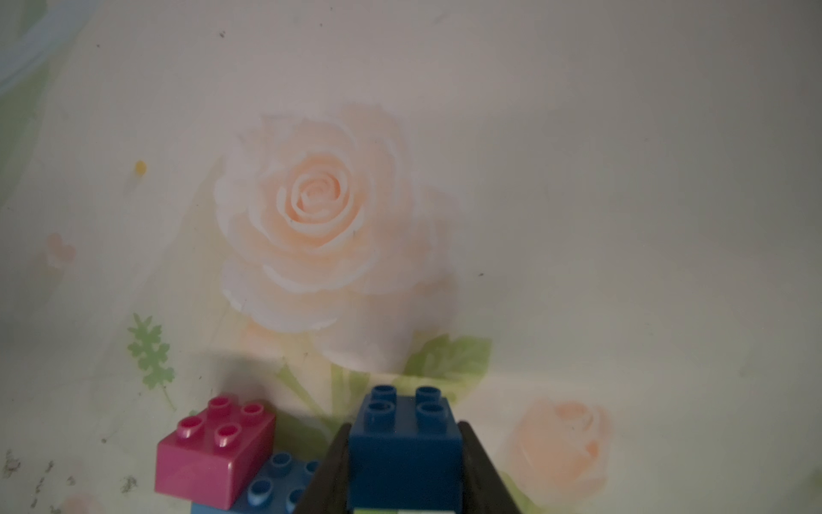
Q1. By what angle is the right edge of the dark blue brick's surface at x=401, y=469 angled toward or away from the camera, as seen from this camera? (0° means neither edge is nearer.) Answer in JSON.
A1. {"direction": "none", "degrees": 0}

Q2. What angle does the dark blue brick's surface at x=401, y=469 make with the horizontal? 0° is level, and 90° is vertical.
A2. 17 degrees

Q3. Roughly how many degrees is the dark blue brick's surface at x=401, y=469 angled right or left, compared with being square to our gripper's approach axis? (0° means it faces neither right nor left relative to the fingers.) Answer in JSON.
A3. {"direction": "right", "degrees": 1}

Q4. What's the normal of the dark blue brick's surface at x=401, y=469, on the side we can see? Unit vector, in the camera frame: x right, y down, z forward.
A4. x=0.03, y=-0.24, z=-0.97

